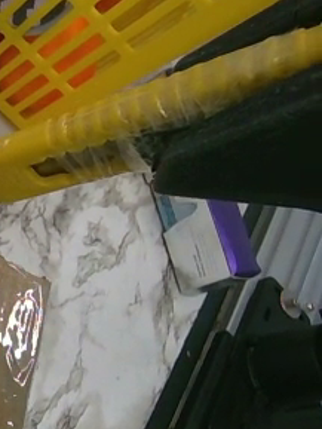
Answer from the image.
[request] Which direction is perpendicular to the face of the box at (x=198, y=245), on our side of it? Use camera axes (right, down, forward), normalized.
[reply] [-0.60, 0.01, -0.80]
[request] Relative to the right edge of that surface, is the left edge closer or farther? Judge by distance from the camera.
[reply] farther
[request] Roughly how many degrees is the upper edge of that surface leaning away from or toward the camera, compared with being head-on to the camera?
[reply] 3° toward
